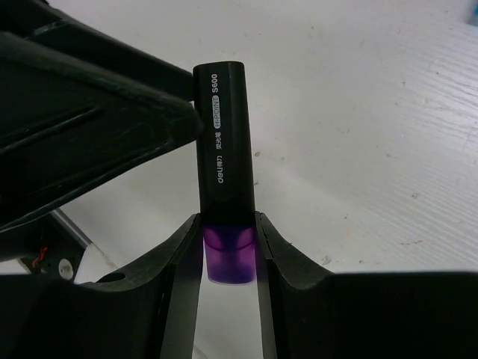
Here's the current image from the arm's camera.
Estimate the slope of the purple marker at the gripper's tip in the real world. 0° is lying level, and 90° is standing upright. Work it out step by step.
Ends: upper column 219, row 62; lower column 231, row 284
Axis, lower to upper (right, down, forward): [-0.05, -0.99, -0.09]
Up: [-0.47, 0.02, -0.88]
Result: 5 degrees

